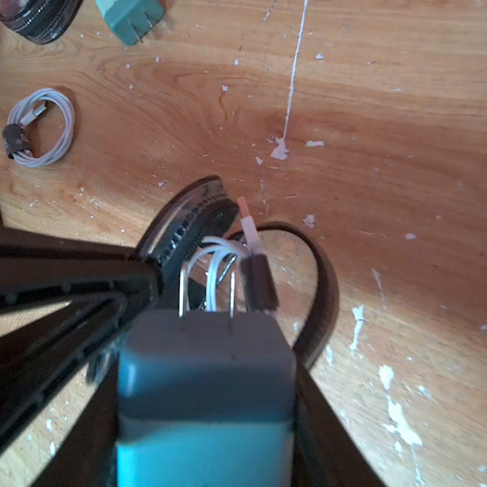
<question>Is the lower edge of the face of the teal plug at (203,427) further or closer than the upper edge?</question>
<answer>Further</answer>
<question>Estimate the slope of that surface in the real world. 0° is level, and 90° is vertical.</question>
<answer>26 degrees</answer>
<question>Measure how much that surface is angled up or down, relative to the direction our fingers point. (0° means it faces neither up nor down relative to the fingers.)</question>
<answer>Up by 27 degrees</answer>
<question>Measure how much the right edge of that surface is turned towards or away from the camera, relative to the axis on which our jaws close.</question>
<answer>Away by 1 degree</answer>
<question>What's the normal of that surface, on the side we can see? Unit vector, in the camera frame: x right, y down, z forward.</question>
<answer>[0.12, 0.15, -0.98]</answer>
